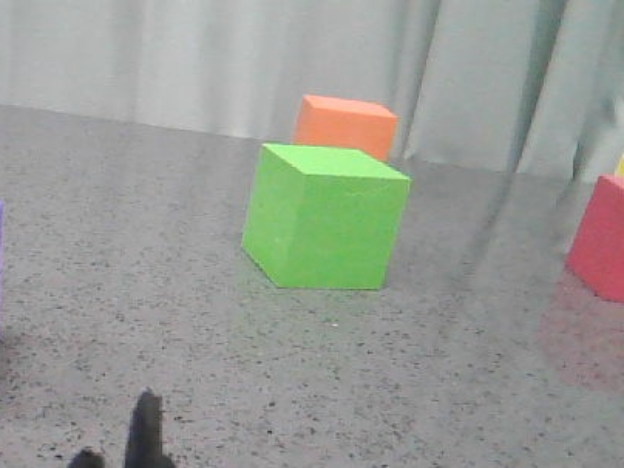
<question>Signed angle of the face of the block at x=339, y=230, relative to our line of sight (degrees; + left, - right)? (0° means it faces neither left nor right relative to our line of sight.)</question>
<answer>-27</answer>
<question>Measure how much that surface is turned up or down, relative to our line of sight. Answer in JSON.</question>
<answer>{"direction": "down", "degrees": 23}</answer>
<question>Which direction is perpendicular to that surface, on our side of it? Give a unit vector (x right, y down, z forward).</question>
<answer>x=0.40, y=0.35, z=-0.85</answer>
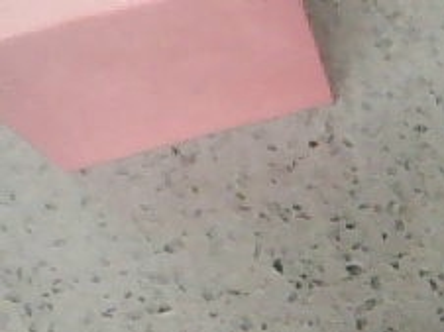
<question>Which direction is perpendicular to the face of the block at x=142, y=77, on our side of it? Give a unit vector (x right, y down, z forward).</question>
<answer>x=0.26, y=0.90, z=-0.35</answer>
